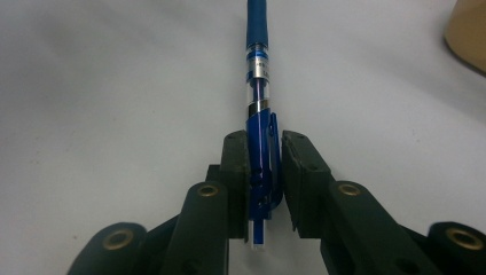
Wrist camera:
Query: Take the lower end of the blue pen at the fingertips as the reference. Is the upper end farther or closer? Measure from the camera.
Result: Farther.
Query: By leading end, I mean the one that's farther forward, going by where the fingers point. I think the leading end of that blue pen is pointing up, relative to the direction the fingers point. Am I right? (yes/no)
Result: Yes.
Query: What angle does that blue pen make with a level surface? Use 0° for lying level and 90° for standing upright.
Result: 3°.
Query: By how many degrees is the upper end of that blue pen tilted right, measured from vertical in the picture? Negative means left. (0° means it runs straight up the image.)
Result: -3
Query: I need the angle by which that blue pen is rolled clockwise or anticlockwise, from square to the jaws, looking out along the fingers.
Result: Anticlockwise by 2°.
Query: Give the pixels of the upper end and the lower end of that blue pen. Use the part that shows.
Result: 254,0 and 269,248
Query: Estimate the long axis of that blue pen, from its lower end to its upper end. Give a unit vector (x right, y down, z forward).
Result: (-0.03, -0.93, 0.37)
